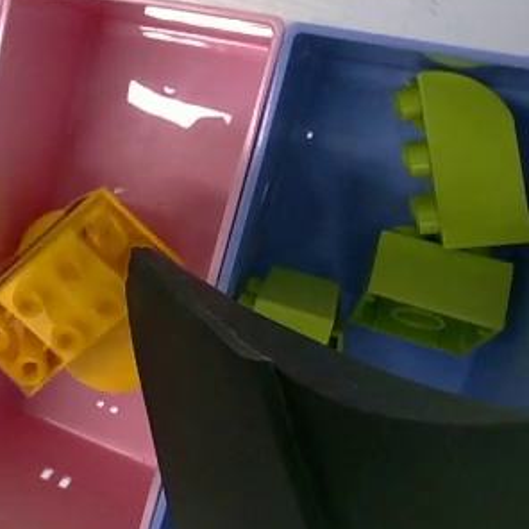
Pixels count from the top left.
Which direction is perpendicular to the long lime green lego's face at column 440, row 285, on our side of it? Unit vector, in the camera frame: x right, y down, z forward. x=0.03, y=-0.35, z=-0.94
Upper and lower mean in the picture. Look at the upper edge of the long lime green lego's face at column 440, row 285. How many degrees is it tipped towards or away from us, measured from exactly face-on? 20 degrees away.
